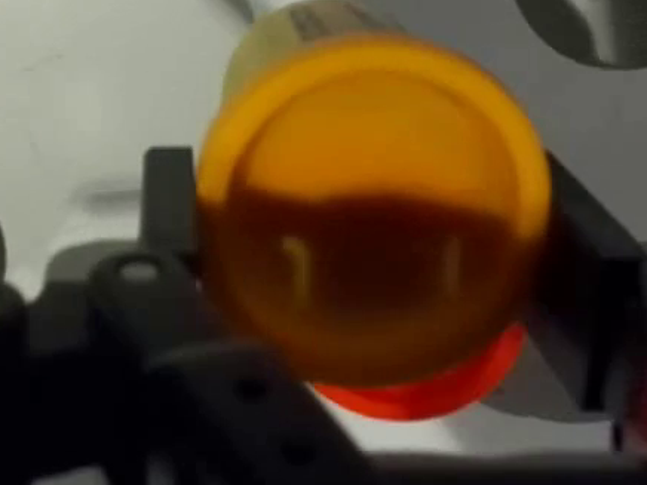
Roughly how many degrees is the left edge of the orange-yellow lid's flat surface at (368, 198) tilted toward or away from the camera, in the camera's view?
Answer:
Toward the camera by 6 degrees.
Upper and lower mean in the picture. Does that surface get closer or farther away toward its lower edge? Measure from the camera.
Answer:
Farther away.
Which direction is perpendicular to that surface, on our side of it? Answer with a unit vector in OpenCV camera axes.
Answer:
(0.07, 0.34, -0.94)
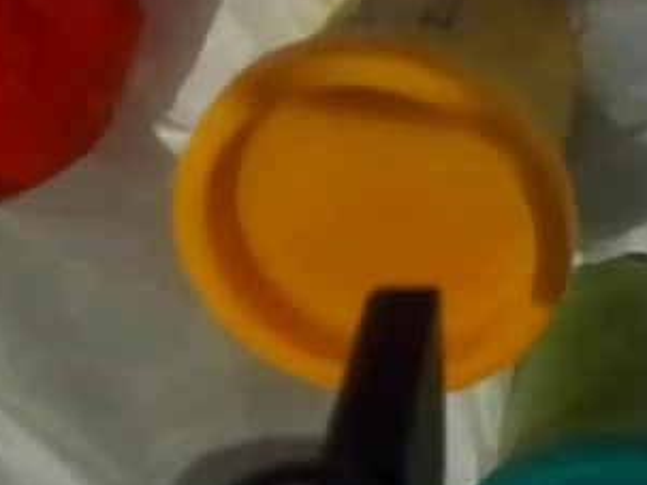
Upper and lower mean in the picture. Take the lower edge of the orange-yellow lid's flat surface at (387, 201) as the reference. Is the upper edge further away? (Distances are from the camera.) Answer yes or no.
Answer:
No.
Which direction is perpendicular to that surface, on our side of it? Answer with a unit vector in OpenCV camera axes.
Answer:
(-0.31, 0.55, -0.78)
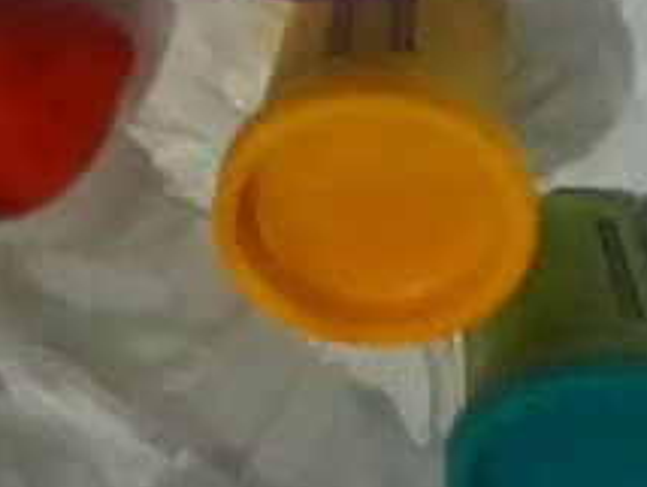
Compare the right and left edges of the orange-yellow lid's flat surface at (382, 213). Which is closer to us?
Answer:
The right edge.
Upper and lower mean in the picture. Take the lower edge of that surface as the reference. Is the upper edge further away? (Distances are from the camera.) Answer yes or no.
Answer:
No.
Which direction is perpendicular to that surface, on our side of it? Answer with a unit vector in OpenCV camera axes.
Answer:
(-0.14, 0.62, -0.77)
